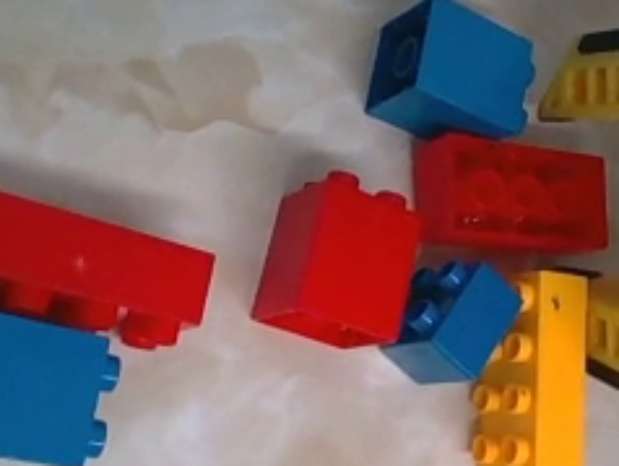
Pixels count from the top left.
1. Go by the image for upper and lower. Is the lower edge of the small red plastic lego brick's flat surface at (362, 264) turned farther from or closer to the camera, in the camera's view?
closer
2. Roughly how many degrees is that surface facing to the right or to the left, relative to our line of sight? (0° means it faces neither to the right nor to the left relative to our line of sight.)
right by 28 degrees
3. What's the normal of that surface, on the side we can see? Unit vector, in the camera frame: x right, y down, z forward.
[0.42, -0.16, -0.90]
